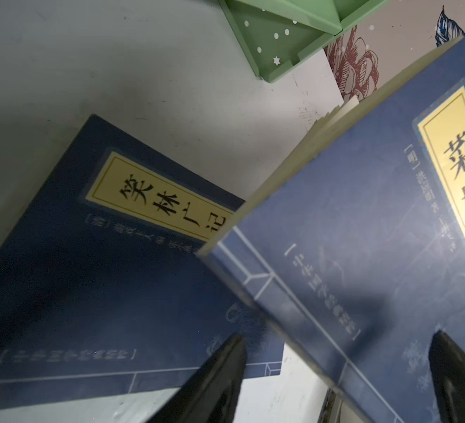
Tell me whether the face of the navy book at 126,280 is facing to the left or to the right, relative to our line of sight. Right
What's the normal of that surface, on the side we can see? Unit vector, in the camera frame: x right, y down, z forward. (0.58, -0.21, -0.79)
